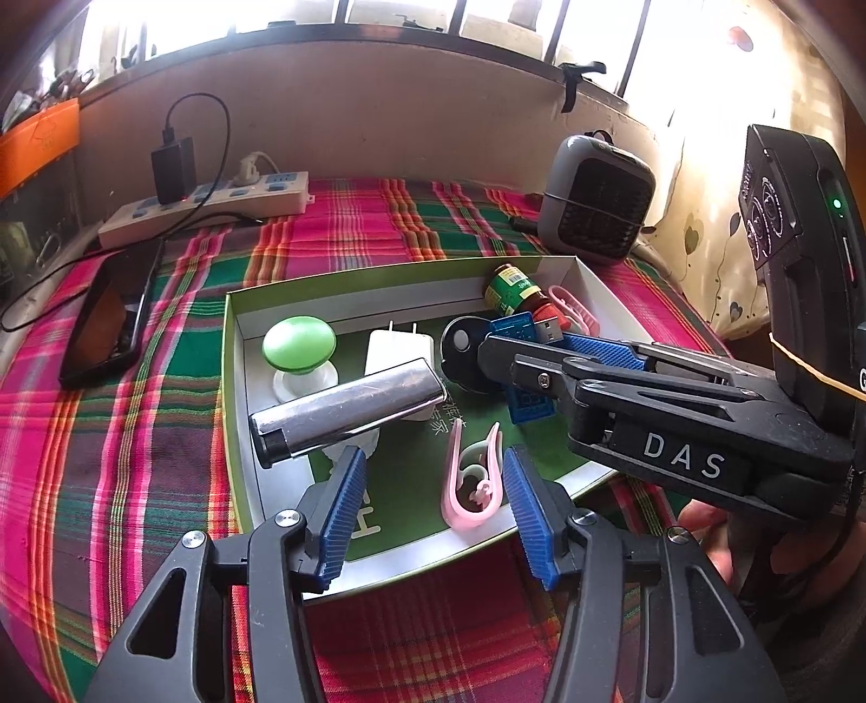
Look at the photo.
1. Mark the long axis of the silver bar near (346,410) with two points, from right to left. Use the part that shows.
(440,375) and (253,445)
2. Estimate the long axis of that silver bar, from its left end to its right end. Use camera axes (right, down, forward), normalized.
[0.84, -0.29, 0.46]
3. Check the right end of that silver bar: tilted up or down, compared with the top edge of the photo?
up
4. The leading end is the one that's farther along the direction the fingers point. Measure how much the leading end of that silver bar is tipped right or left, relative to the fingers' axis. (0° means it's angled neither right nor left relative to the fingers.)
59° right
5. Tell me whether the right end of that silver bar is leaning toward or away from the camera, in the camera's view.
away
